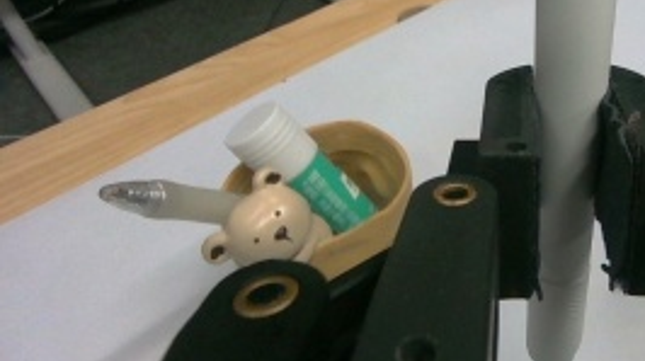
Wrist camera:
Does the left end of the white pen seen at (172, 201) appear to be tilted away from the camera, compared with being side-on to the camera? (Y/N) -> N
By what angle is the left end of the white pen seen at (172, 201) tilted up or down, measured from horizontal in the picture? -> Up by 7 deg
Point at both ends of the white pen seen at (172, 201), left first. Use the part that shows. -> (99, 192) and (236, 209)
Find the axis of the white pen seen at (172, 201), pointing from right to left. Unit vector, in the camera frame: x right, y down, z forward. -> (-0.50, -0.15, -0.85)
